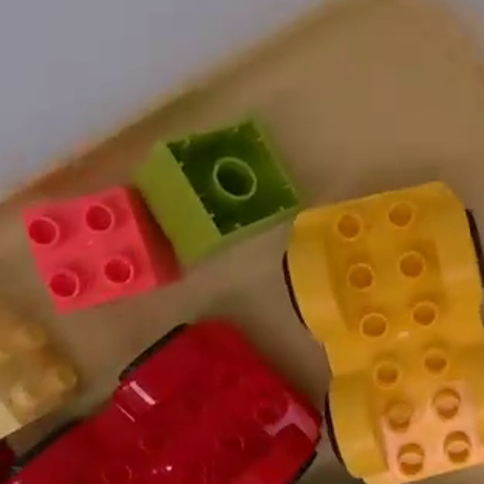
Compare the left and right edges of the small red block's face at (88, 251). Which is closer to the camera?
the right edge
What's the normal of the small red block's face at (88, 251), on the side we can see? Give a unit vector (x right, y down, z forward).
[-0.30, 0.05, -0.95]
